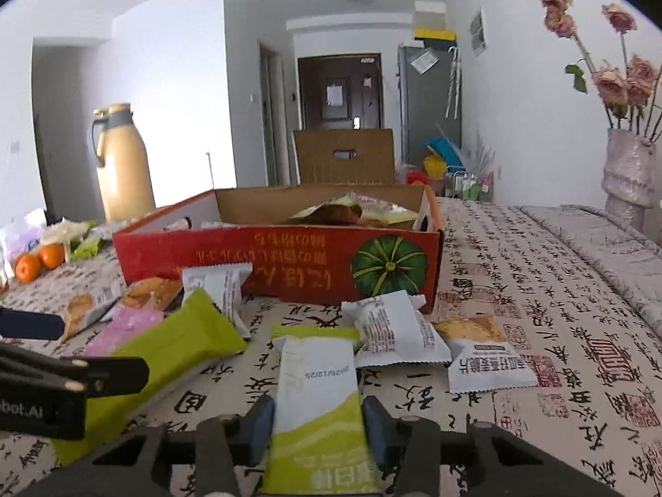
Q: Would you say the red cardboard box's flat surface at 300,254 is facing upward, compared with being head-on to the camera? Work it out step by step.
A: Normal (right, down, forward): x=-0.22, y=0.38, z=-0.90
Result: No
